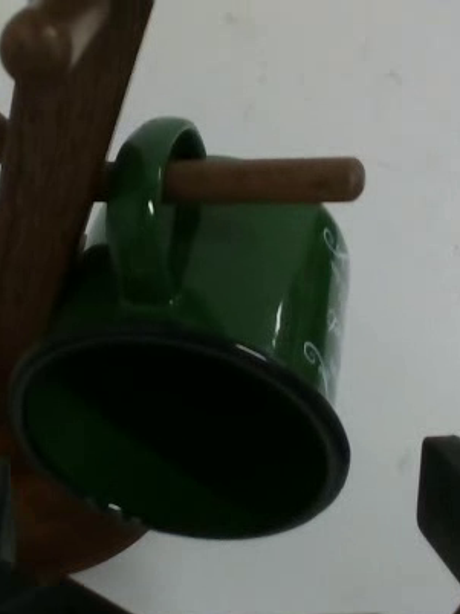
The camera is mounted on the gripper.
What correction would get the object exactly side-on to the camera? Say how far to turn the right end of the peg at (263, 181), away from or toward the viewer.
Turn it 17° away from the viewer
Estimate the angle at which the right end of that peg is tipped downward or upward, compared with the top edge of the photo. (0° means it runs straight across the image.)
0°
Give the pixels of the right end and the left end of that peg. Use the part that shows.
(364, 180) and (167, 181)
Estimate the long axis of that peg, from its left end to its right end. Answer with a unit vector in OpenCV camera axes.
[0.95, 0.07, -0.31]
